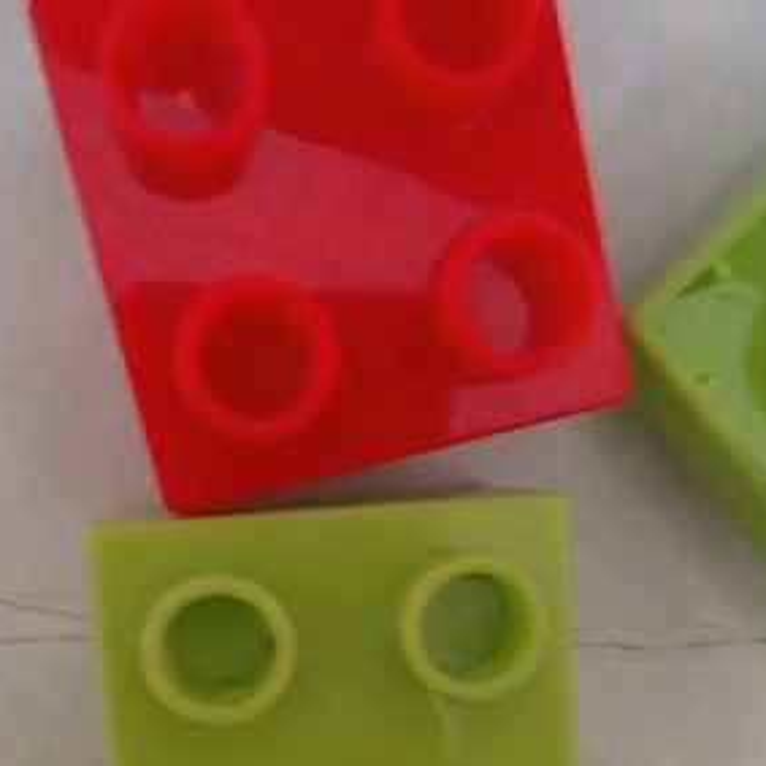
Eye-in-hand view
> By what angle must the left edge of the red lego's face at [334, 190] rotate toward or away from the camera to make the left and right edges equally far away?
Turn it 7° away from the camera
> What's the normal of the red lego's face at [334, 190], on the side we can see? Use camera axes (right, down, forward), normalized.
[0.16, -0.04, -0.99]
